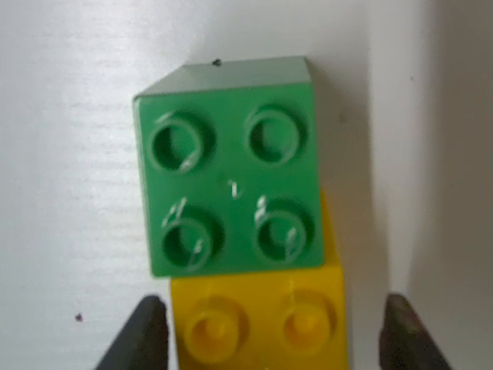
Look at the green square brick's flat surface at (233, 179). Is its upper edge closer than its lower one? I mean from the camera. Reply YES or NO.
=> YES
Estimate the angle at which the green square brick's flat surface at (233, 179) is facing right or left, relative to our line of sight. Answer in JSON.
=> {"direction": "left", "degrees": 2}
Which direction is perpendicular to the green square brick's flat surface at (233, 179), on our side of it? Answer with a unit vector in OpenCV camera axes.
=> x=-0.01, y=0.32, z=-0.95
